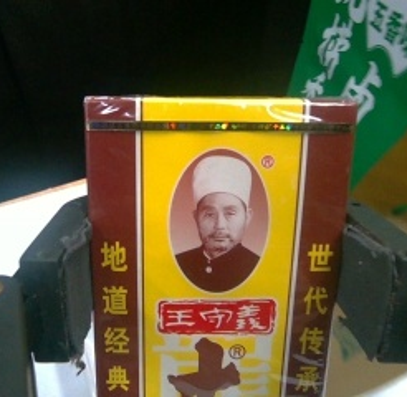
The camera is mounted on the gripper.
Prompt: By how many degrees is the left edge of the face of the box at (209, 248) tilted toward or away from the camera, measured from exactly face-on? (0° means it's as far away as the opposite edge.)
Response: 6° toward the camera.

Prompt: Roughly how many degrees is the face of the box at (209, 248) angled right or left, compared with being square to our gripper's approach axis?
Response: 0°.

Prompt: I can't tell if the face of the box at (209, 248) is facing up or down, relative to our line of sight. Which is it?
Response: Down.

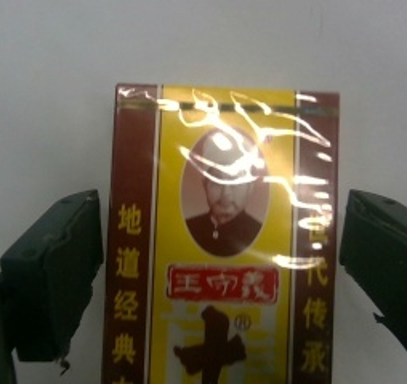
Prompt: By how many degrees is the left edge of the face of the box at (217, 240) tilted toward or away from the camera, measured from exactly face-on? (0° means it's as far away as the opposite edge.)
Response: 3° toward the camera.

